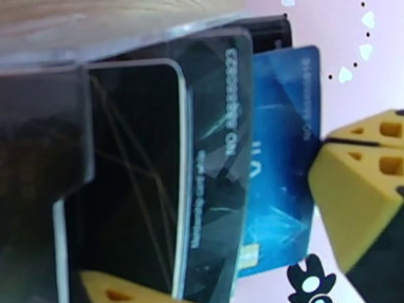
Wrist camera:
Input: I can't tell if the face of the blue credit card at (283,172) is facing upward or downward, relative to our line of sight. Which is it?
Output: down
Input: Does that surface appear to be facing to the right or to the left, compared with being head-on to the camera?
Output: right
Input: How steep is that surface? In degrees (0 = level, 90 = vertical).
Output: 67 degrees
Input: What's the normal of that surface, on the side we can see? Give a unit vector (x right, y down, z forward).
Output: (0.16, 0.29, -0.94)
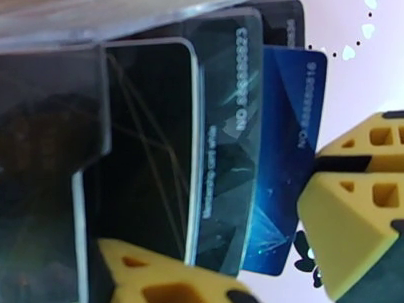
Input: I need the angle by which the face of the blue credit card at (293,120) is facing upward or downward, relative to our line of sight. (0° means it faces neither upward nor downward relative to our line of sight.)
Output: 16 degrees down
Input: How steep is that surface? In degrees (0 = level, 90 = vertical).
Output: 90 degrees
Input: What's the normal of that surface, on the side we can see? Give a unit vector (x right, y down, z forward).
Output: (-0.27, 0.33, -0.90)
